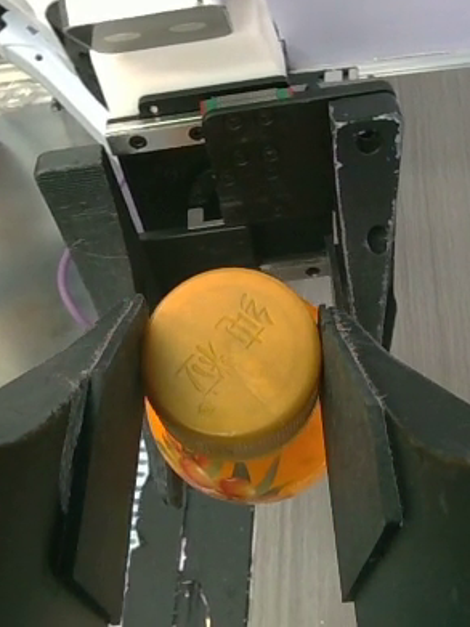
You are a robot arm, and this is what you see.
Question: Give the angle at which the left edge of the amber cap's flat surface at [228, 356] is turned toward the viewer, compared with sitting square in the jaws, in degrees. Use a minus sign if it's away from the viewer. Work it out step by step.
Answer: Normal (right, down, forward): (-0.08, -0.31, -0.95)
Line between the fingertips: (1.00, 0.01, -0.02)
Result: -4

